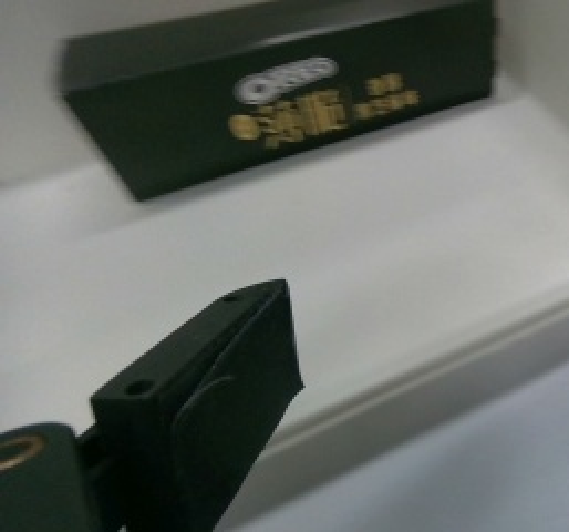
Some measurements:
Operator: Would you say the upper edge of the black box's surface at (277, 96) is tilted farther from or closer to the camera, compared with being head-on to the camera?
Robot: Closer.
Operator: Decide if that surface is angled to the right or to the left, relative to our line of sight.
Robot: Right.
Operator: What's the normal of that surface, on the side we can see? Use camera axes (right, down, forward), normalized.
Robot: x=0.22, y=0.65, z=-0.72
